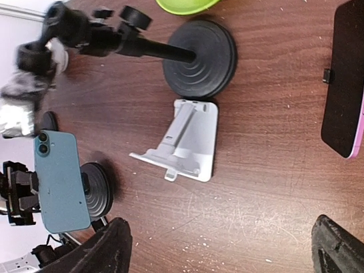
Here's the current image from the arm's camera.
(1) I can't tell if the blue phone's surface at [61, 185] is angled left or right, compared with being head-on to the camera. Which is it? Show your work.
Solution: Normal (right, down, forward): x=0.68, y=-0.42, z=-0.59
Result: Right.
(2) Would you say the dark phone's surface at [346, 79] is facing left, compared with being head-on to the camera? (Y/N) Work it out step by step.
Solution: Normal (right, down, forward): x=-0.98, y=-0.11, z=0.17
Result: Y
